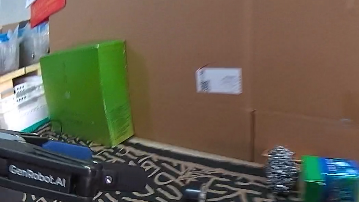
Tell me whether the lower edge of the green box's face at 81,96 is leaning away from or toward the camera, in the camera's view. away
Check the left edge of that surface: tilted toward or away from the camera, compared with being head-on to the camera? away
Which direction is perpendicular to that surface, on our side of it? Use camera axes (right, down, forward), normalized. [-0.56, 0.29, -0.78]
